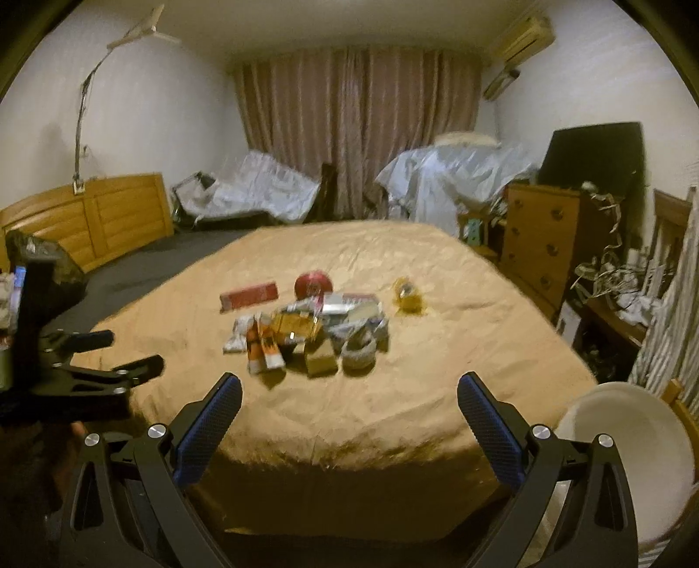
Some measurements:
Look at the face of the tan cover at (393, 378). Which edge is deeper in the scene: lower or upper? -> upper
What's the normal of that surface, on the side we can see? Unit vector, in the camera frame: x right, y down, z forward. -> x=-0.05, y=-0.93, z=-0.37
